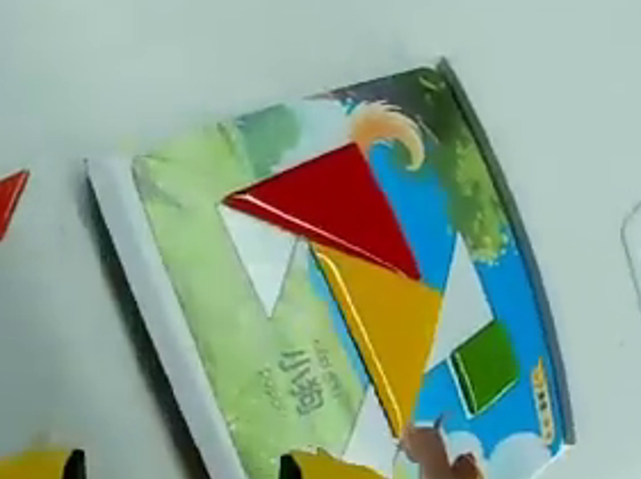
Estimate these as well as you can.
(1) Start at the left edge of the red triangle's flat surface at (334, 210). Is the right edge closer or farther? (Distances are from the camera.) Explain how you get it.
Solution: Normal (right, down, forward): x=0.36, y=-0.17, z=-0.92
Result: Farther
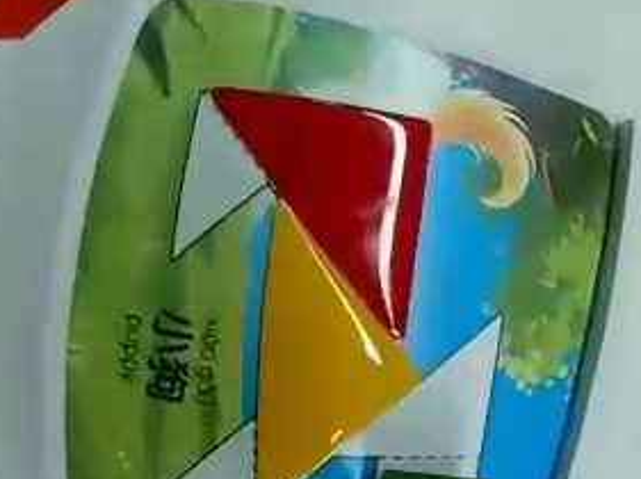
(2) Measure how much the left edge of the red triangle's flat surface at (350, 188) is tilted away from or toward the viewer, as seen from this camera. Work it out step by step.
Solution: Normal (right, down, forward): x=0.08, y=-0.04, z=-1.00
Result: 8° toward the viewer
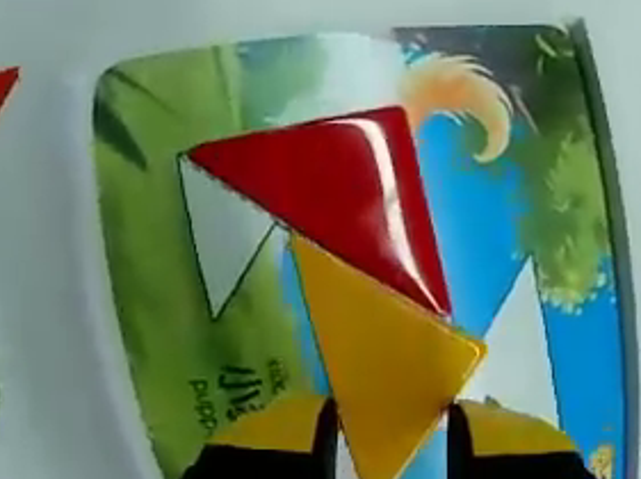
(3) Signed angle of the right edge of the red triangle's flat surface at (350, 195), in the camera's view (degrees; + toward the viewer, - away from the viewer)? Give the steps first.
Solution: Normal (right, down, forward): x=0.07, y=0.03, z=-1.00
Result: -8
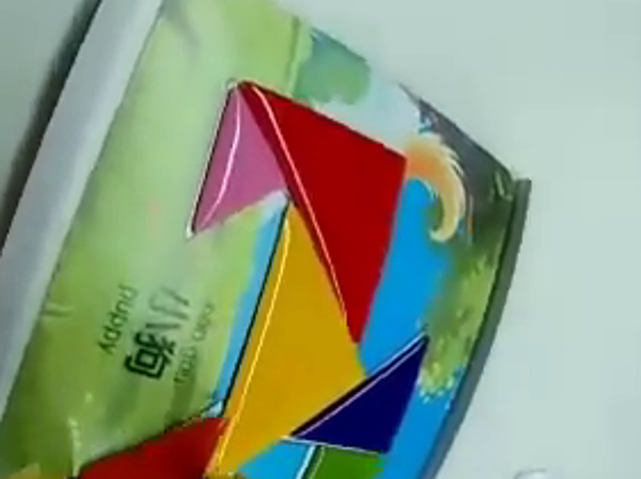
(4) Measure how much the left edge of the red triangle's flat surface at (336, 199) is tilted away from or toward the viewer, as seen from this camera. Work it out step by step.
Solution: Normal (right, down, forward): x=0.54, y=0.05, z=-0.84
Result: 34° toward the viewer
